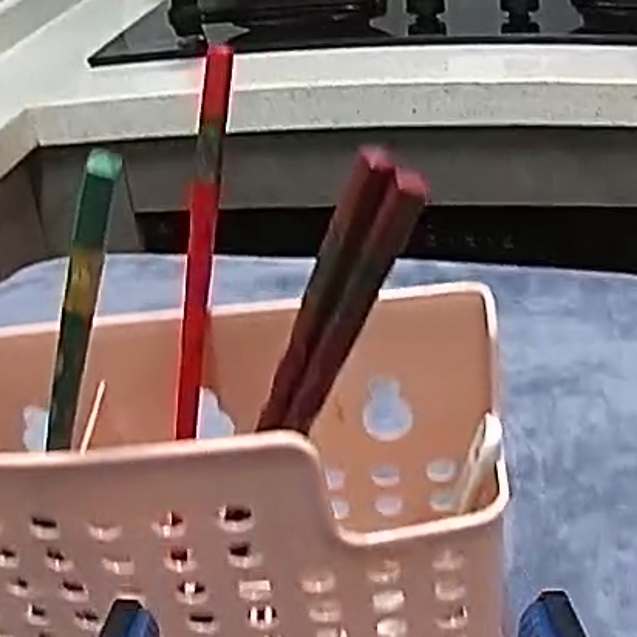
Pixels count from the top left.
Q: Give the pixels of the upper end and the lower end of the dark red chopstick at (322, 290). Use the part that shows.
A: (380, 149) and (264, 431)
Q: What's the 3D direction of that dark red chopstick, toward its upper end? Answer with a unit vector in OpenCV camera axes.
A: x=0.30, y=-0.73, z=-0.62
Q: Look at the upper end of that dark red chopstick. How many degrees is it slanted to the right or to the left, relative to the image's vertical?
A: To the right by 22°.
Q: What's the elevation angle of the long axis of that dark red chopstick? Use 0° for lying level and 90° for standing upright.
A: 63°.
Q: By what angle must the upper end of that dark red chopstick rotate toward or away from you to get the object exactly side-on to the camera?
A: Turn it away from me by 37°.
